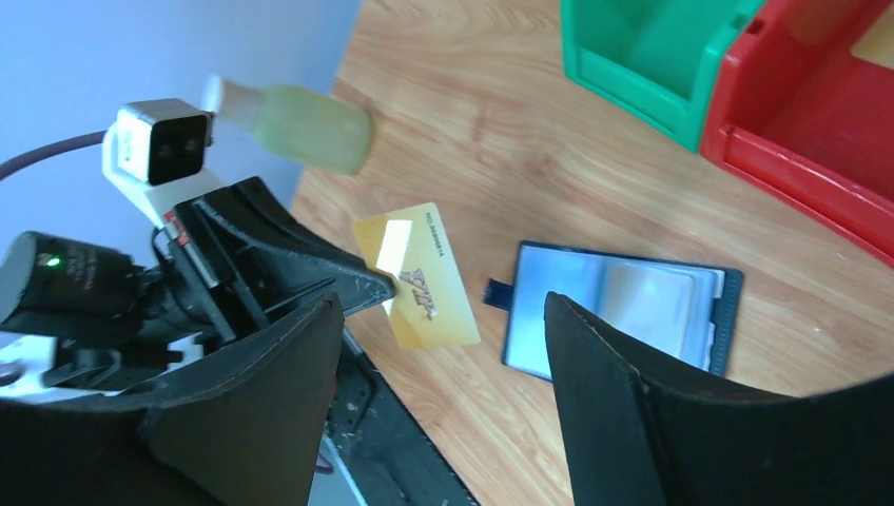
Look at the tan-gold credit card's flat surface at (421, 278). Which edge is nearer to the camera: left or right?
the right edge
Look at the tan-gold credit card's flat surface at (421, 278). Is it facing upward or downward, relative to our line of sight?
downward
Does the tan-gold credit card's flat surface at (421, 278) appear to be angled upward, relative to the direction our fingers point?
yes
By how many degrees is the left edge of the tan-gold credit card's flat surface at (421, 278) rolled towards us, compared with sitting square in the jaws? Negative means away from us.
-16
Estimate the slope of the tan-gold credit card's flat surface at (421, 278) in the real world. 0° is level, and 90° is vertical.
40°
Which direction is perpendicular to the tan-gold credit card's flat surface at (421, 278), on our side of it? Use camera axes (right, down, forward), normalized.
[-0.28, 0.40, -0.87]
